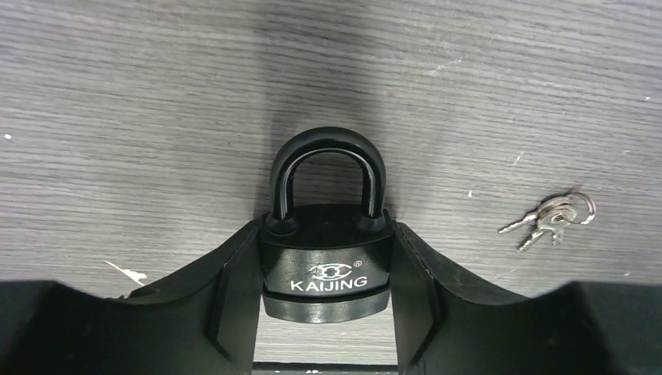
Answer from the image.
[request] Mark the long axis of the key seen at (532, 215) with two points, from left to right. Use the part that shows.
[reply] (500, 235) and (566, 194)
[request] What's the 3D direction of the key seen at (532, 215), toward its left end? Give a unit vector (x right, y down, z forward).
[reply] x=-0.58, y=0.60, z=0.56
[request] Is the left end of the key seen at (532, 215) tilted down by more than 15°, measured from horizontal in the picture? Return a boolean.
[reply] True
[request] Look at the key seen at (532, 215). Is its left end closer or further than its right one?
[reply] Further
